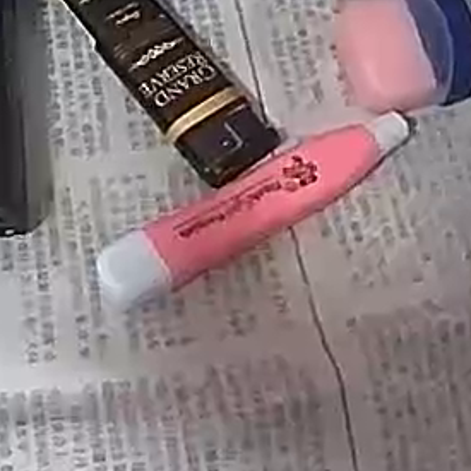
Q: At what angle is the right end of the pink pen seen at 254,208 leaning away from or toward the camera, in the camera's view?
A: 21° away from the camera
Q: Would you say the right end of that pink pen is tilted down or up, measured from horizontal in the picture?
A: Up
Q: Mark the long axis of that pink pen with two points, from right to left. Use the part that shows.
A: 405,117 and 98,291
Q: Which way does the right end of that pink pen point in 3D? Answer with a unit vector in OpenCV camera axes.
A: x=0.82, y=-0.47, z=0.32
